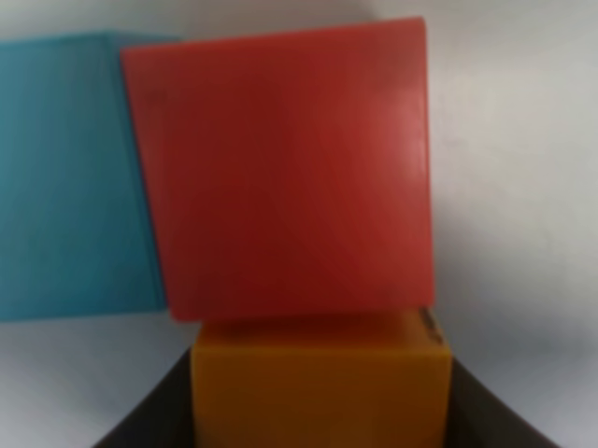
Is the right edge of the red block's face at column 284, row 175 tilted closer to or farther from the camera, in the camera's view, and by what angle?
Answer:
5° closer to the camera
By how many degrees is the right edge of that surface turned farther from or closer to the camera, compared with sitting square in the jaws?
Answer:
3° closer to the camera
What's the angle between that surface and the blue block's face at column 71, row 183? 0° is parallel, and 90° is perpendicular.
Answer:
3°
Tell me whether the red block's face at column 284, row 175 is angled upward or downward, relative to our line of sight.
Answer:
downward
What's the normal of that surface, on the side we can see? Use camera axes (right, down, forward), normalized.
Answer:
[-0.06, 0.30, -0.95]
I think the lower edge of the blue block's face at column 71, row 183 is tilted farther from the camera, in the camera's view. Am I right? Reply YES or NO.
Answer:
YES
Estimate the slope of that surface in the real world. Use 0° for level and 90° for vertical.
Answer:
2°
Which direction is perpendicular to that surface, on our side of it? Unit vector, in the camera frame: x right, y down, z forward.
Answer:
[-0.05, 0.26, -0.97]
